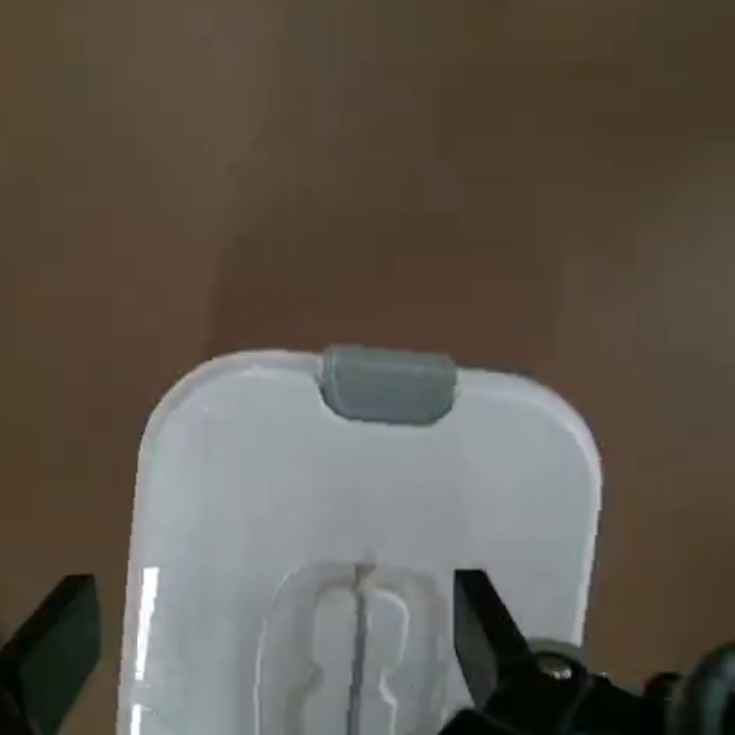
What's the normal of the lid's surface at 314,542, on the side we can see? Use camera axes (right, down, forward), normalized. [0.16, 0.09, -0.98]
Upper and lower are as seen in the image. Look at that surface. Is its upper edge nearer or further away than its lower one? nearer
